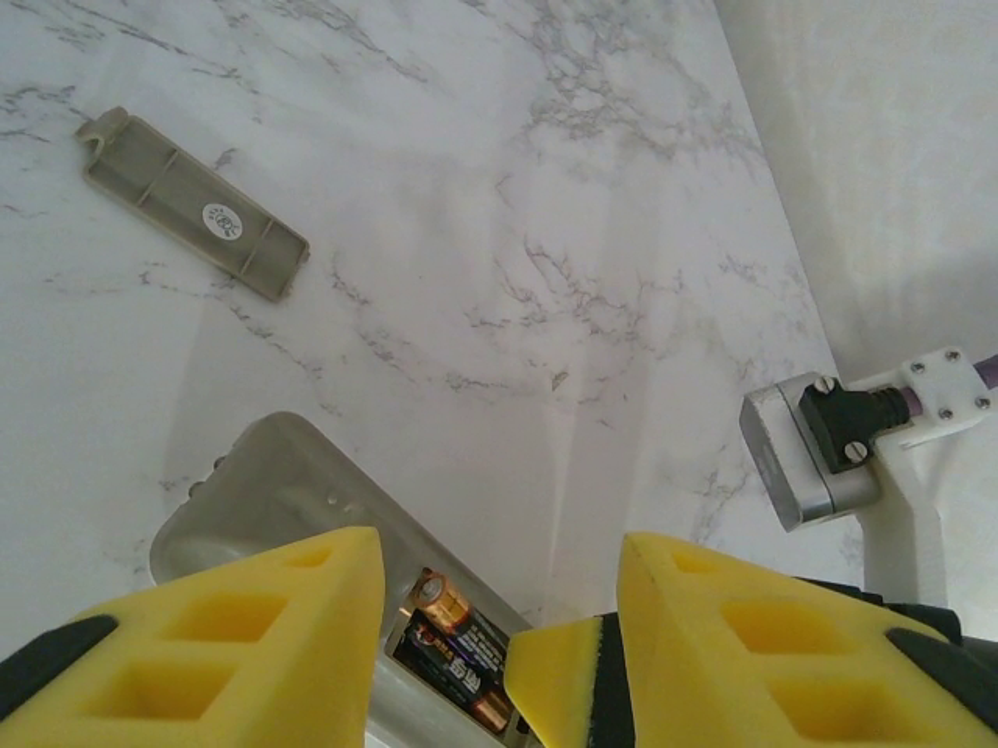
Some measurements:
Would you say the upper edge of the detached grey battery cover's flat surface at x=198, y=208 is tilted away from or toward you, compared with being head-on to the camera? away
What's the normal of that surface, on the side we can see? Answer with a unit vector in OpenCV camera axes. [0.70, -0.25, -0.66]
